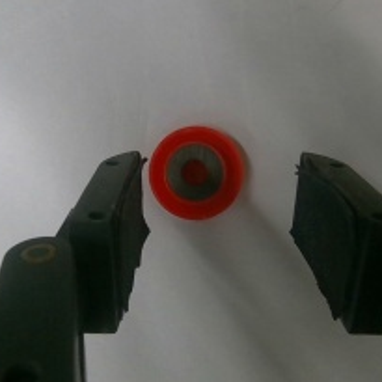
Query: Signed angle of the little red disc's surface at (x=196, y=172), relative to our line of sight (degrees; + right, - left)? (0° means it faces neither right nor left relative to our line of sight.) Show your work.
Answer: Normal (right, down, forward): [-0.04, 0.02, -1.00]
Result: -1
